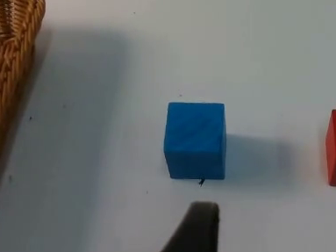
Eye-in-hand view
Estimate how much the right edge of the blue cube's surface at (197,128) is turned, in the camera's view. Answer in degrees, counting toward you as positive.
5

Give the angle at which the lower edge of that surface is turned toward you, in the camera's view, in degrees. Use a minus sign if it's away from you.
34

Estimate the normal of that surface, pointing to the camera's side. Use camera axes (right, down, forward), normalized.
[-0.12, -0.56, -0.82]

